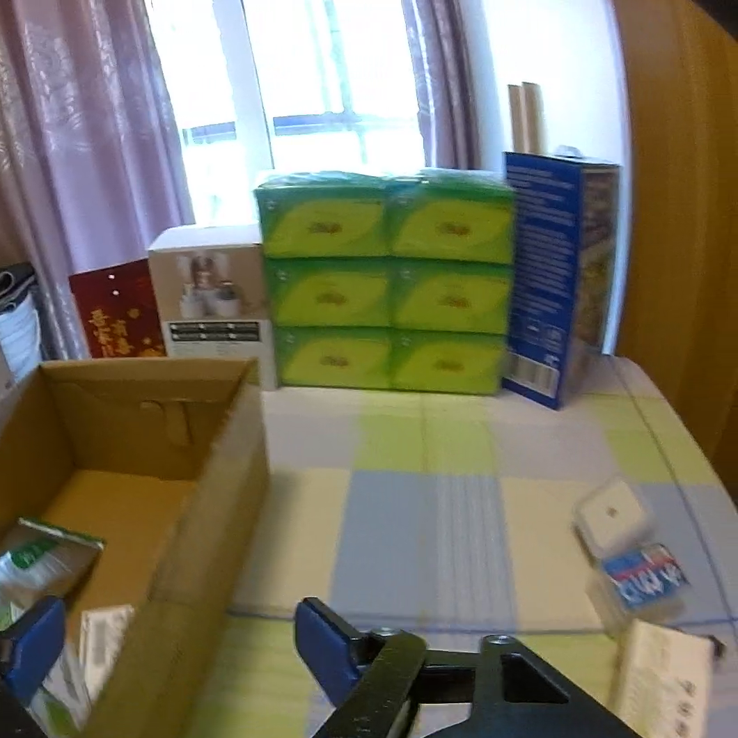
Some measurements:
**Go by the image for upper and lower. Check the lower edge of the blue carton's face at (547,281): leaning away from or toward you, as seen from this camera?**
away

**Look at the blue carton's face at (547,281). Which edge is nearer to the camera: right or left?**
right

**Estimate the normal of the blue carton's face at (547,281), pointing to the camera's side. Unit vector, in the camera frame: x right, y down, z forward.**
x=-0.55, y=0.38, z=-0.75

